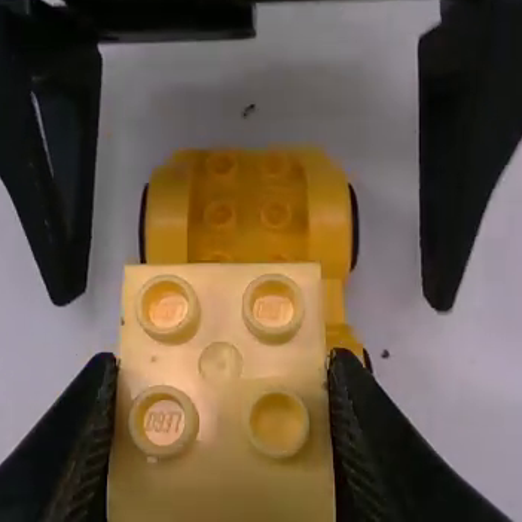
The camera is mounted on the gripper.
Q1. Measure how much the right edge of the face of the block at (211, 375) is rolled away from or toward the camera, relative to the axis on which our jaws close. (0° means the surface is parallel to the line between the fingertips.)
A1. 1 degree toward

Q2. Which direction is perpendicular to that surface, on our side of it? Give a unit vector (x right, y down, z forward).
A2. [0.03, -0.29, -0.96]

